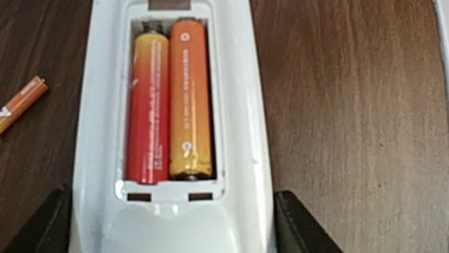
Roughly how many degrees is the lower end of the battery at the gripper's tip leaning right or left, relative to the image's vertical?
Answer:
3 degrees right
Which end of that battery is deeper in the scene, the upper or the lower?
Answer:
The upper end
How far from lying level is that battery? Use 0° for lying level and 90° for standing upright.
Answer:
1 degree
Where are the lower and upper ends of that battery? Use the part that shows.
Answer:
(194, 180) and (186, 19)
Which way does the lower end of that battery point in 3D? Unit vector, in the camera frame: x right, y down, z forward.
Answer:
x=0.08, y=0.93, z=-0.35
